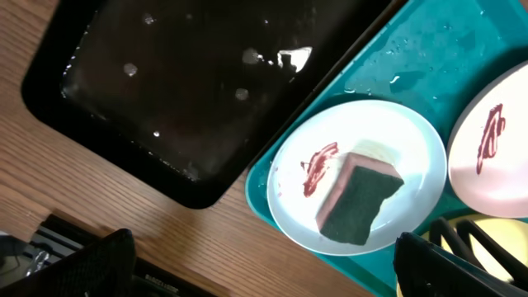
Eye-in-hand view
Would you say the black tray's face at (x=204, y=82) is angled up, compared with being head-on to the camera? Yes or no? no
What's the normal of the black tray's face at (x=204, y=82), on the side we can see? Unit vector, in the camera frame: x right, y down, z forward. (0.04, 0.40, -0.91)
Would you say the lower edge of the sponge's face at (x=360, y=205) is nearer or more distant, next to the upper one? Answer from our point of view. more distant
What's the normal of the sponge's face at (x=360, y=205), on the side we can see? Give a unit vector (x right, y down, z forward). (0.01, 0.39, -0.92)
